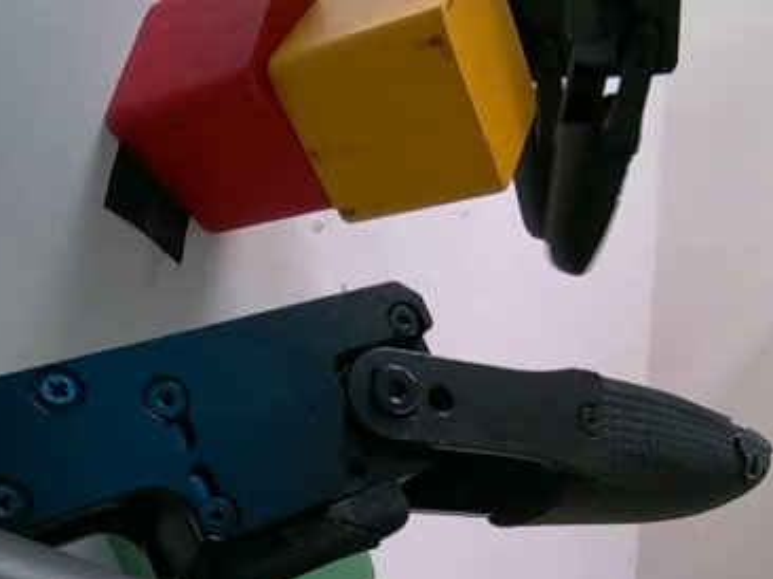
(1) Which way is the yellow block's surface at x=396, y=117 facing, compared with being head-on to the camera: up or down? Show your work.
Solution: Normal (right, down, forward): x=-0.22, y=0.69, z=-0.69
Result: Down
